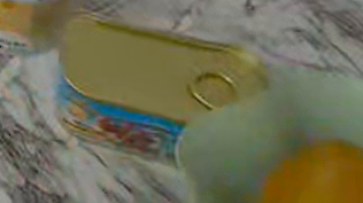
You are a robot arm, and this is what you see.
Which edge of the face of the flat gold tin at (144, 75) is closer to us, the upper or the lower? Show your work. Normal (right, down, forward): (0.19, -0.40, -0.90)
Result: Lower
